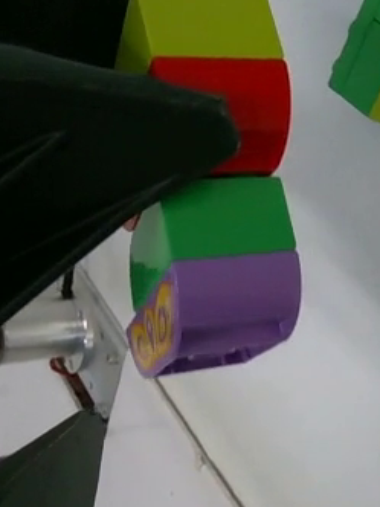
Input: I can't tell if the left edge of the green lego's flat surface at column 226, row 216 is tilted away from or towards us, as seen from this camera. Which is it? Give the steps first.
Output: Normal (right, down, forward): [0.20, -0.35, -0.92]
Result: towards
